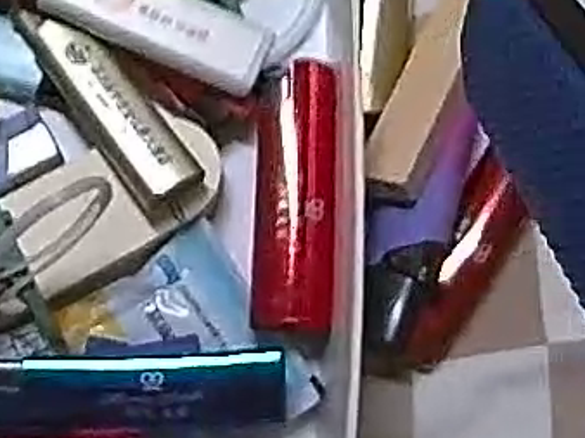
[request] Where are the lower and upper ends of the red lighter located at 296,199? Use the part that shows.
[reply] 291,340 and 298,58
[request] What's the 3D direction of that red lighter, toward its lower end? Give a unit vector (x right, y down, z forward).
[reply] [0.00, 0.98, -0.22]
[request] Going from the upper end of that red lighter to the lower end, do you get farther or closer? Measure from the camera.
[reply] closer
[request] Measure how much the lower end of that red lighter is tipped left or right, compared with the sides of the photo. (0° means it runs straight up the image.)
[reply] left by 1°
